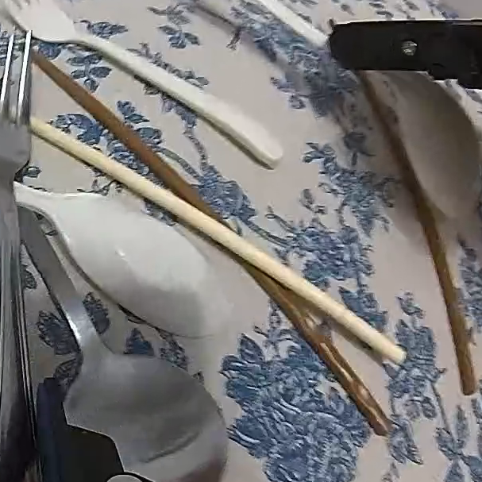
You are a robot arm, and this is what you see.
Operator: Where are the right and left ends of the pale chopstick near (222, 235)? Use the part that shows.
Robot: (402, 362) and (28, 124)
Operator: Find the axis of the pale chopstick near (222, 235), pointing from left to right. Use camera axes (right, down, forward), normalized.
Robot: (0.85, 0.52, 0.04)
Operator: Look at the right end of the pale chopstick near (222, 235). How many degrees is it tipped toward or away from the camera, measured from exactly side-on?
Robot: 0°.
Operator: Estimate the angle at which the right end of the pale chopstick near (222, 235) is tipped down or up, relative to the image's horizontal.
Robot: Down by 33°.
